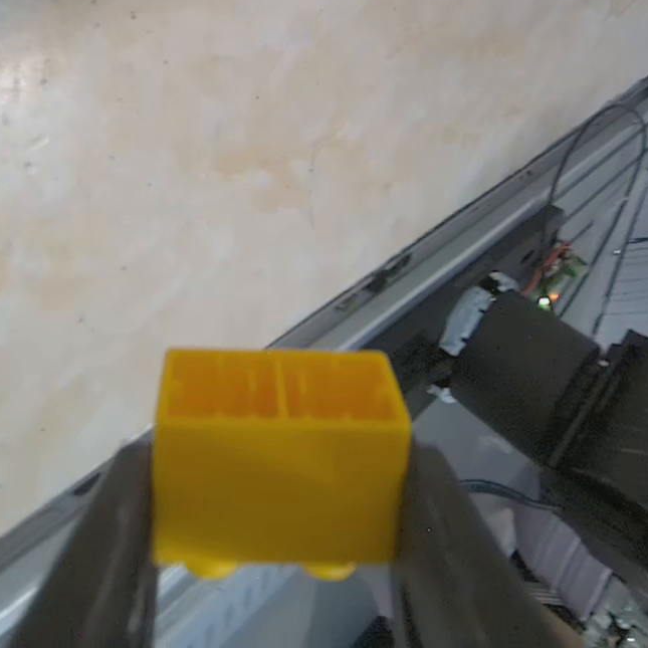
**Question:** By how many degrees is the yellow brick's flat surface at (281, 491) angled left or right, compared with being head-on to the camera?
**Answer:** right by 4°

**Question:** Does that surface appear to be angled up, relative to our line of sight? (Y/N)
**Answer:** N

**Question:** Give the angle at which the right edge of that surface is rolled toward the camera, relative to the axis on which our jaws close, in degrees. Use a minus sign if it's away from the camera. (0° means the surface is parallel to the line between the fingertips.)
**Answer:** -1

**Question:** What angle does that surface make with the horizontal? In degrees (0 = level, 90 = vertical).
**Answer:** 45°

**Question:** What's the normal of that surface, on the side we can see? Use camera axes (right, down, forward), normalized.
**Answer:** [0.11, 0.46, -0.88]

